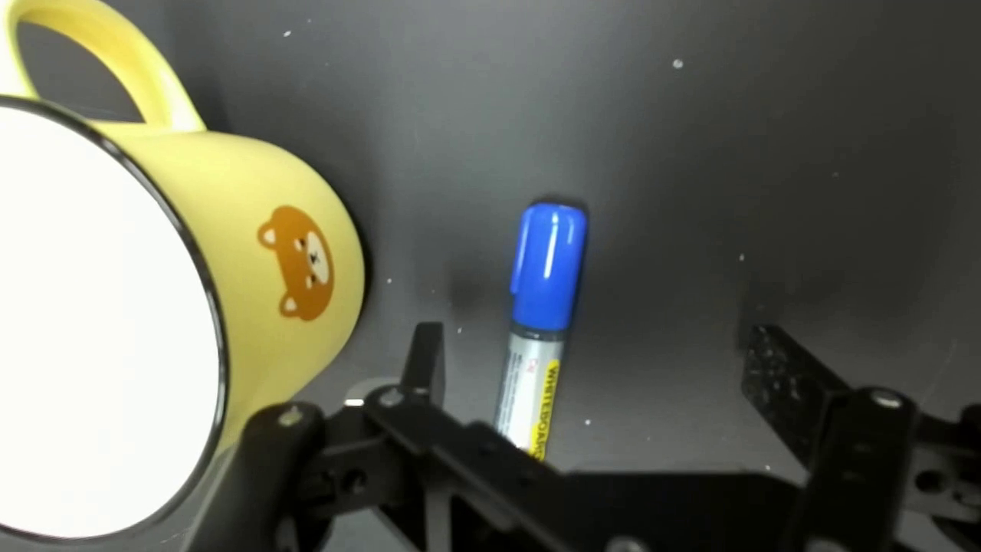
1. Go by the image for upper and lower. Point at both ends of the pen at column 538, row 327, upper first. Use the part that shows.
column 557, row 204 and column 518, row 455
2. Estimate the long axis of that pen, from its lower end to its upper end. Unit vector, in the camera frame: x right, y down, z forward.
(0.13, -0.97, -0.18)
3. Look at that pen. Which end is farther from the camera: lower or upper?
lower
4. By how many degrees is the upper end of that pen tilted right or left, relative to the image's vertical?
9 deg right
